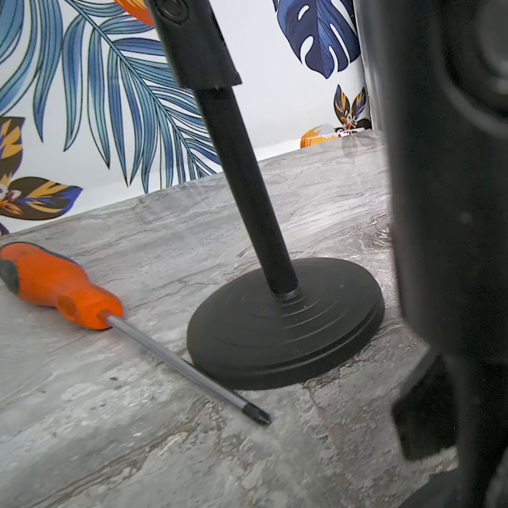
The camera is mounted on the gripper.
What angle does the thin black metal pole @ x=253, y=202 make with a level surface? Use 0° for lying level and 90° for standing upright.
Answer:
86°.
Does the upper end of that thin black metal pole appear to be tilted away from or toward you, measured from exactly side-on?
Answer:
Toward me.
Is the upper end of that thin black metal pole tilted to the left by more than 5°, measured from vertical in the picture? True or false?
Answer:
True.
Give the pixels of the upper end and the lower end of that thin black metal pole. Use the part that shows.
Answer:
x=210, y=88 and x=289, y=297
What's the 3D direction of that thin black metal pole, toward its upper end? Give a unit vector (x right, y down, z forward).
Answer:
(-0.28, -0.83, -0.48)
